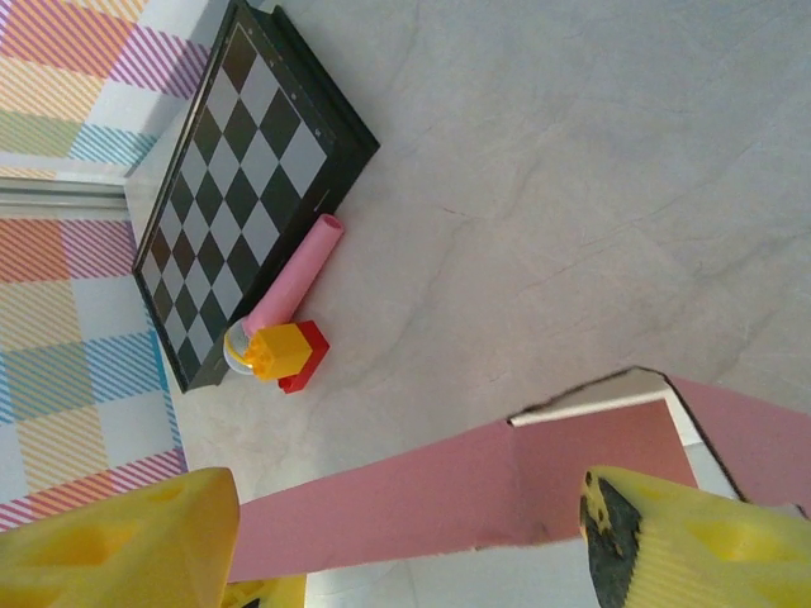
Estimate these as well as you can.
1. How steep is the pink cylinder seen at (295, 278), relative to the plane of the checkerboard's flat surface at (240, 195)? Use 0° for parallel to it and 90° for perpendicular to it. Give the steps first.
Ends: upper (336, 218); lower (253, 339)
Axis, lower to upper (right, down, forward): (0.59, -0.70, -0.40)
Other normal: (-0.65, 0.11, -0.75)
Result: 9°.
